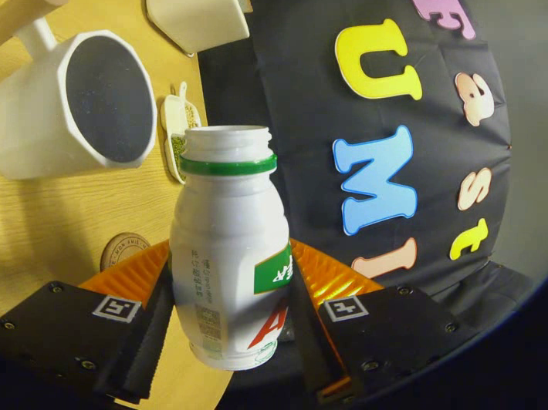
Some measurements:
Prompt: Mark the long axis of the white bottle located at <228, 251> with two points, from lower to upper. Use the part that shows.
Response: <227, 370> and <230, 125>

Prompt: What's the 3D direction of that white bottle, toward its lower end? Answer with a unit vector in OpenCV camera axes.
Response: [-0.03, 0.97, 0.23]

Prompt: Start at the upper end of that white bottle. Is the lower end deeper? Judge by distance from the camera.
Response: yes

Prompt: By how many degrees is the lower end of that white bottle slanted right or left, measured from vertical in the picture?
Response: left by 1°

